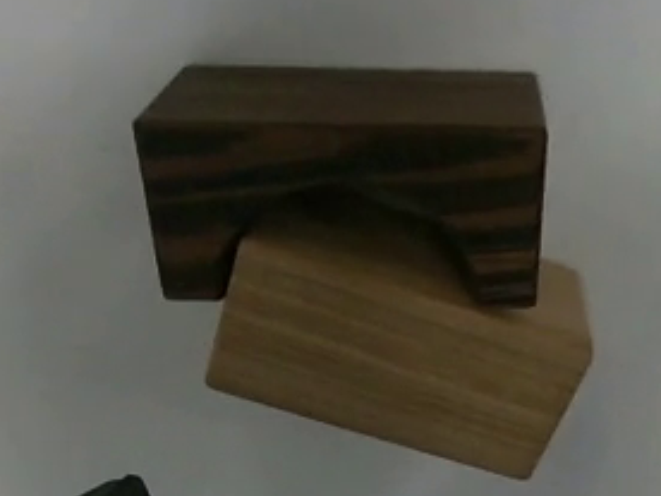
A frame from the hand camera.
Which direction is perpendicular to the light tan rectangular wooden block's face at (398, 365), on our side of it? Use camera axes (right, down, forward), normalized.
x=-0.14, y=0.41, z=-0.90
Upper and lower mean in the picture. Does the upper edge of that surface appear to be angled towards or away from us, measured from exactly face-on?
Towards.
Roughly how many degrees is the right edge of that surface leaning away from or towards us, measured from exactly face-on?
5 degrees towards.
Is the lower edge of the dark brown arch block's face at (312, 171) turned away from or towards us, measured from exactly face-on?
Away.
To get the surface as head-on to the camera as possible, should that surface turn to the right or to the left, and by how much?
Turn it 10 degrees right.
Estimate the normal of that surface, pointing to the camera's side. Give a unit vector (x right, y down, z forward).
x=-0.14, y=0.42, z=-0.89
